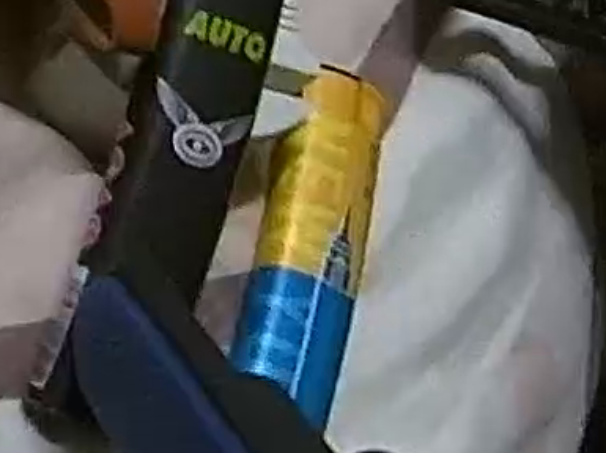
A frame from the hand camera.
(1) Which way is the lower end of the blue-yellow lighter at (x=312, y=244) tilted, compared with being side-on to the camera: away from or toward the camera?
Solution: Toward the camera.
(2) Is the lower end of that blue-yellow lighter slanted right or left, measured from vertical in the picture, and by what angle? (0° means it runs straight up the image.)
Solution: Left by 12°.
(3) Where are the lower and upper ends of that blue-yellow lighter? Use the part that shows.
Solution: (x=267, y=416) and (x=343, y=68)
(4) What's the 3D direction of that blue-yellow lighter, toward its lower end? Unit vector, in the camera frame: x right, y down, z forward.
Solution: [-0.17, 0.86, -0.47]
